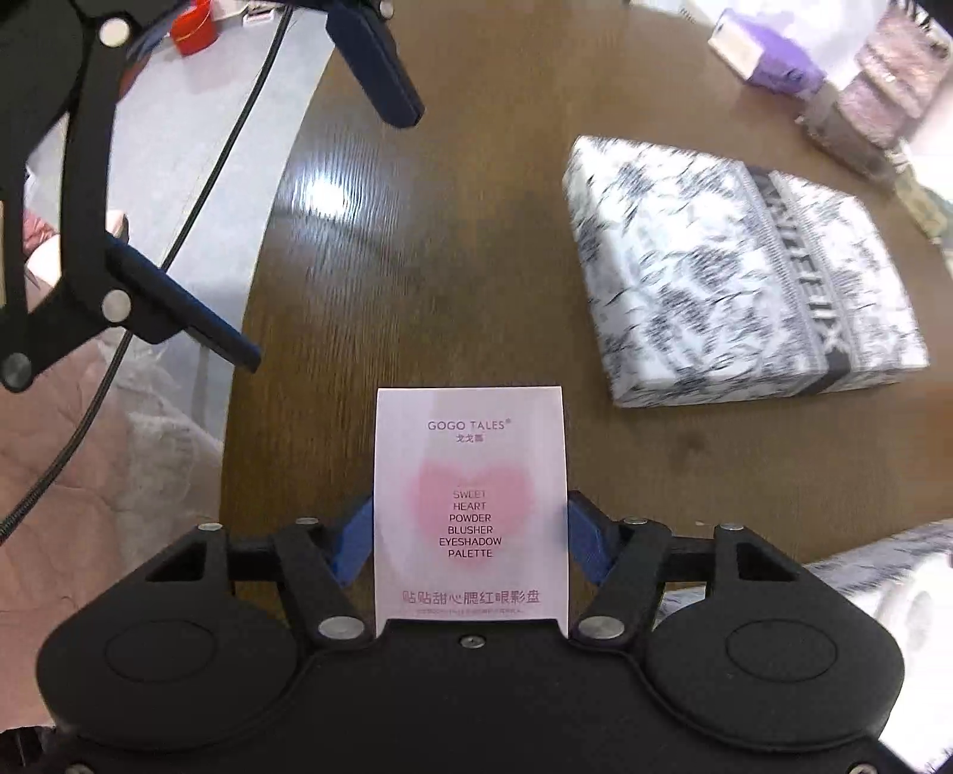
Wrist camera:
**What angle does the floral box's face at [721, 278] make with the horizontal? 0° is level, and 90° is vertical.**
1 deg

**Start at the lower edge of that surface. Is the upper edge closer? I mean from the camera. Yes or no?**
no

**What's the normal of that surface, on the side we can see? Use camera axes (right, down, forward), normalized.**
(0.06, -0.30, -0.95)

